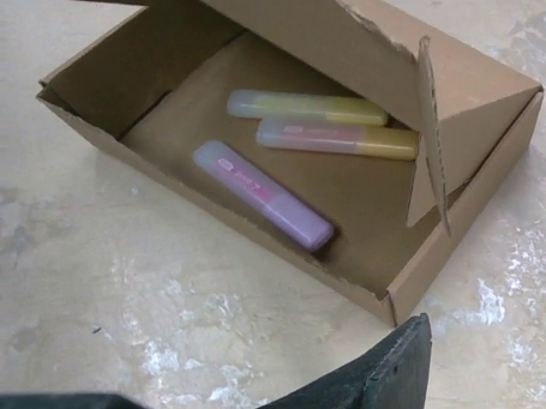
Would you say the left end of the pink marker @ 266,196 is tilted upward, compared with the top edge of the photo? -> yes
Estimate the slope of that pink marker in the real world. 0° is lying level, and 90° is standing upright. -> 2 degrees
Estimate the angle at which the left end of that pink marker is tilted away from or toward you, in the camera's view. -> 35 degrees away from me
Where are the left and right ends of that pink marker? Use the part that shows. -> 200,146 and 326,242
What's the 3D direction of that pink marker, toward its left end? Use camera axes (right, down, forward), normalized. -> [-0.64, -0.53, 0.55]
